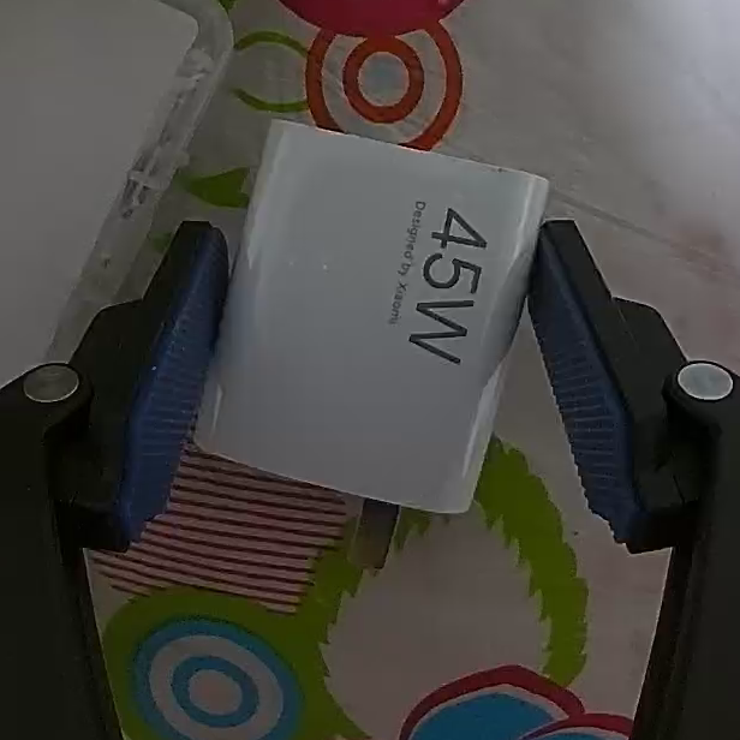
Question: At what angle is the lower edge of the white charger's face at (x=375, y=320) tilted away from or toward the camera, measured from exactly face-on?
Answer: 9 deg away from the camera

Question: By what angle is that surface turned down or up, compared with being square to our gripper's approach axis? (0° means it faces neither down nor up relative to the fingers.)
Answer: 27 deg up

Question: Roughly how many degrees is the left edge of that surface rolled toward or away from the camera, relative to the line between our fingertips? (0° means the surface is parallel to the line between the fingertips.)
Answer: 2 deg away from the camera

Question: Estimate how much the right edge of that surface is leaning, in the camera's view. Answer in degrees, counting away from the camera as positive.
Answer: -2

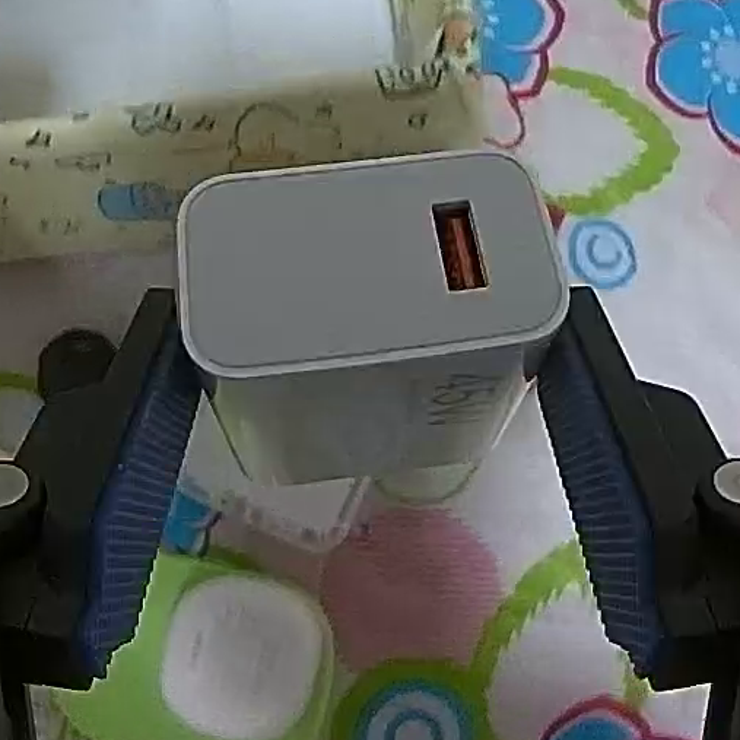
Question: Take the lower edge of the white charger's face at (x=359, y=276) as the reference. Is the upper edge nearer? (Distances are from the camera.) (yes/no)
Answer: No

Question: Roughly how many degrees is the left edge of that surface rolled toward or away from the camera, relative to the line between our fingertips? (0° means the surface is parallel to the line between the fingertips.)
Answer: 1 deg away from the camera

